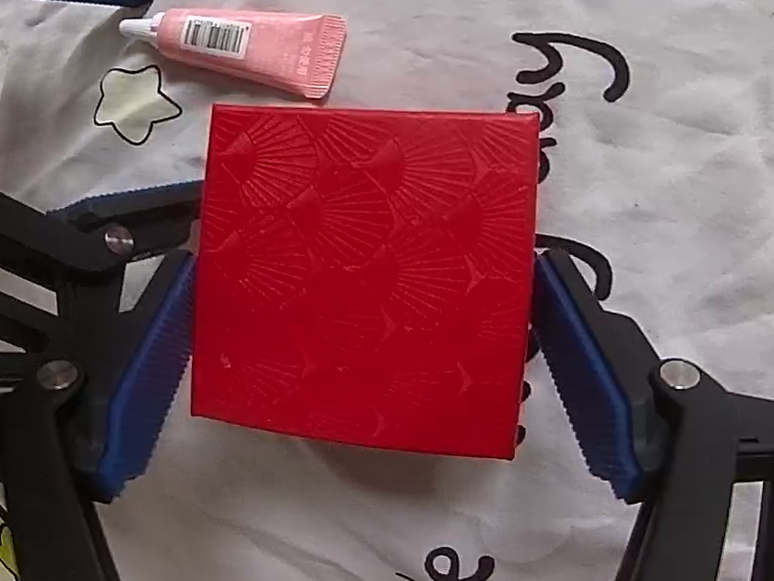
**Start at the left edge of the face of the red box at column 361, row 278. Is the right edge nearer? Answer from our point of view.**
yes

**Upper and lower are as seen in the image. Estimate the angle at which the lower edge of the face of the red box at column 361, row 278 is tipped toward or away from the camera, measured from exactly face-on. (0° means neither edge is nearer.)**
toward by 2 degrees

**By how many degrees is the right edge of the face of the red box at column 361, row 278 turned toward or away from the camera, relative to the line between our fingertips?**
toward by 12 degrees

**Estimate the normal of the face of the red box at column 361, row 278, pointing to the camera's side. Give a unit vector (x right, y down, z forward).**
x=-0.16, y=-0.01, z=-0.99

